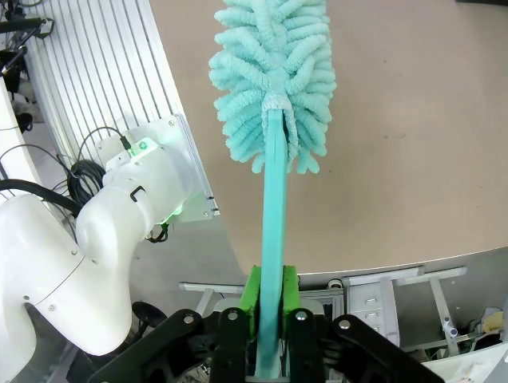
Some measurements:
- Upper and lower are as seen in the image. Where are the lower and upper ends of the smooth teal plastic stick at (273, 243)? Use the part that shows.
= (264, 377) and (278, 109)
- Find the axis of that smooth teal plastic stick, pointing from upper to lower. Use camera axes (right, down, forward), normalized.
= [-0.05, 0.99, -0.10]
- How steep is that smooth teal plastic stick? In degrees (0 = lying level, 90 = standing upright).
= 34°.
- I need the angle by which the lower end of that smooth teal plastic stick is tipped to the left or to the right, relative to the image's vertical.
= Left by 3°.
